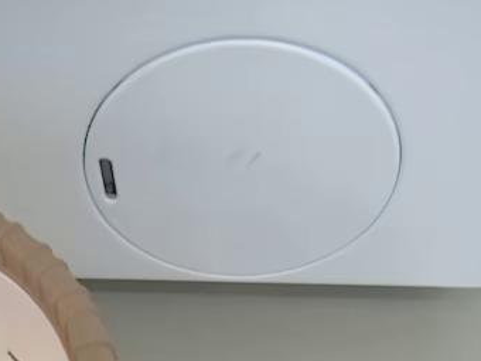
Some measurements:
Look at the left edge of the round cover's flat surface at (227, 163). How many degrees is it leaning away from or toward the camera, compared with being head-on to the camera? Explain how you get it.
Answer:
Normal (right, down, forward): x=-0.03, y=0.64, z=-0.76
Result: 3 degrees away
